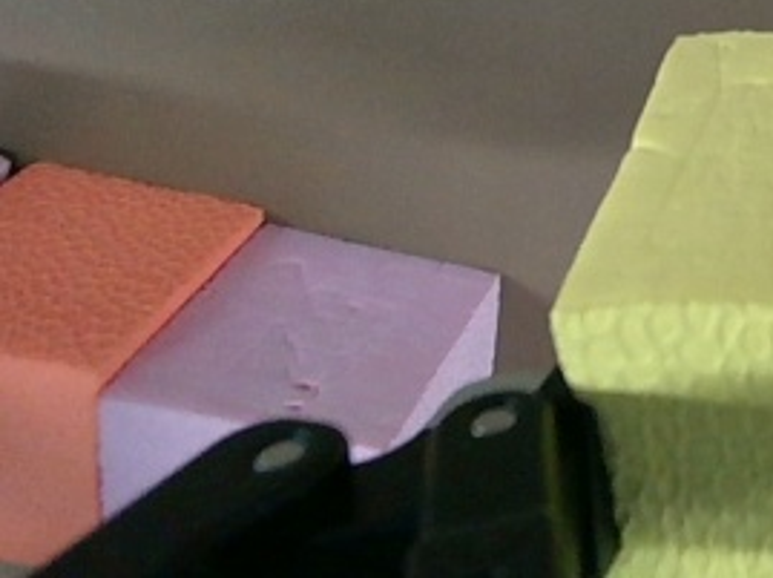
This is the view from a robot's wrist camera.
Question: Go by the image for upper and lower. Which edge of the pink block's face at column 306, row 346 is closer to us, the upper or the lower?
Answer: Lower

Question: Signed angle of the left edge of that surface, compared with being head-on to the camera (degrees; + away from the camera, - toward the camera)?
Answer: 5

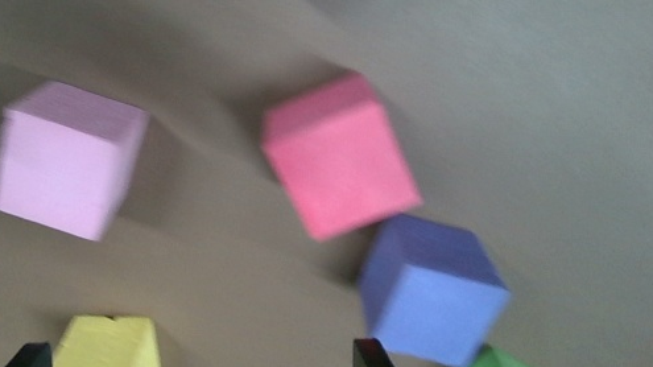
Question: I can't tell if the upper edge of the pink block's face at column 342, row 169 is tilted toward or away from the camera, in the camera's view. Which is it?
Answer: Toward

